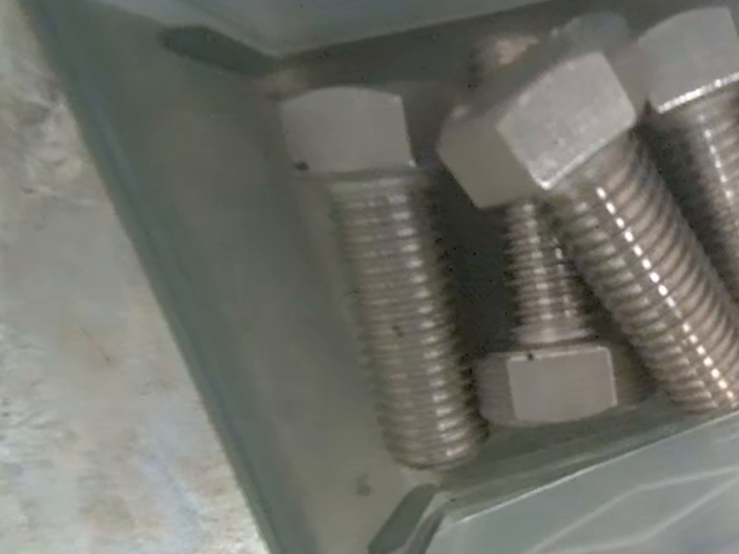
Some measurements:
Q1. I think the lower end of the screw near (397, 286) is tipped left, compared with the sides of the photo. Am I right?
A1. no

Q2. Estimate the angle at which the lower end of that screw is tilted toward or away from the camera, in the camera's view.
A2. away from the camera by 19°

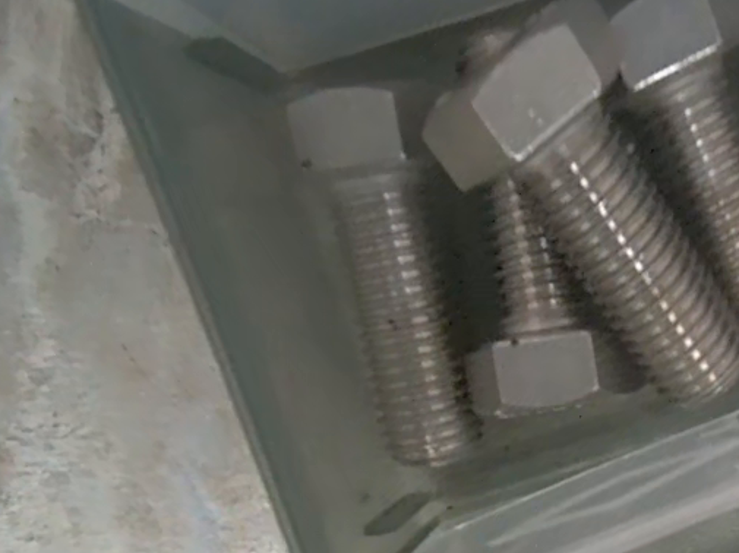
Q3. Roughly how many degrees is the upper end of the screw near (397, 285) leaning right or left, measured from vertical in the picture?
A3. left by 13°

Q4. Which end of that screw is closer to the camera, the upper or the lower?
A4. the upper end

